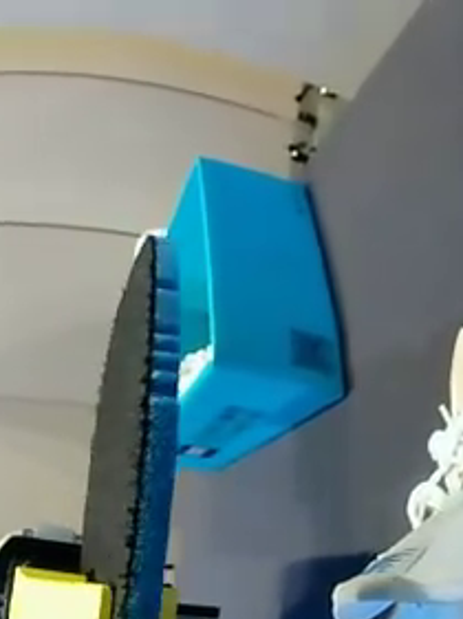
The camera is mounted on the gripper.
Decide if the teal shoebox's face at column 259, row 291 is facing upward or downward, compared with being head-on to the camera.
upward

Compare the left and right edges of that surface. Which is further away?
the right edge

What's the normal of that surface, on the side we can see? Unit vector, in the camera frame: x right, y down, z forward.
[0.39, -0.52, -0.76]

